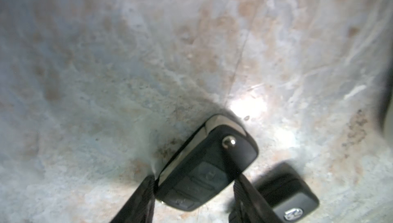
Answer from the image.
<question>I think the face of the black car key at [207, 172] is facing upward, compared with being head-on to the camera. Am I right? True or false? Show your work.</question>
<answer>Normal (right, down, forward): (0.05, 0.48, -0.88)
Result: False</answer>
